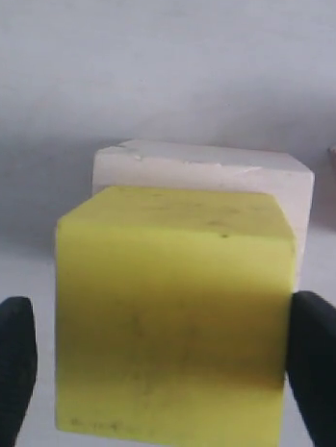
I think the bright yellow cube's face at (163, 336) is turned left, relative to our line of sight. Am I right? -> Yes
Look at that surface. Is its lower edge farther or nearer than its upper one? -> Farther
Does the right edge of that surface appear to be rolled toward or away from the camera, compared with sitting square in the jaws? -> Toward
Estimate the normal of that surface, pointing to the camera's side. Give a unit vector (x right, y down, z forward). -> x=-0.13, y=0.20, z=-0.97
